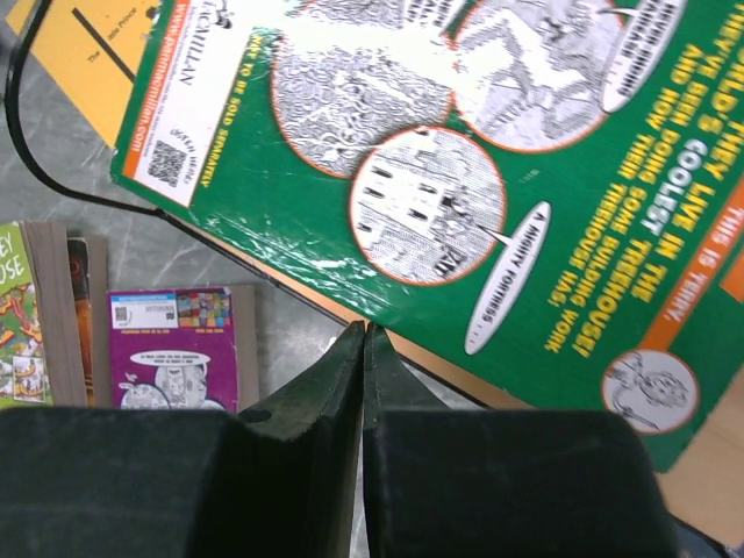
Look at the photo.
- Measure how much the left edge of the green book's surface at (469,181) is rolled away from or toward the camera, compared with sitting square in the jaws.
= Away from the camera by 12°.
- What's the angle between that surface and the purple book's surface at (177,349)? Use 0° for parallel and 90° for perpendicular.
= 6°.
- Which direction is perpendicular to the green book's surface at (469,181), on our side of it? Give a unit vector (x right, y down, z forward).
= (-0.24, 0.13, -0.96)
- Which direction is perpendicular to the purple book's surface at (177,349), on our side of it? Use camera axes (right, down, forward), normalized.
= (-0.28, 0.04, -0.96)
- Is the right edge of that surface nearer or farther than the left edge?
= Nearer.
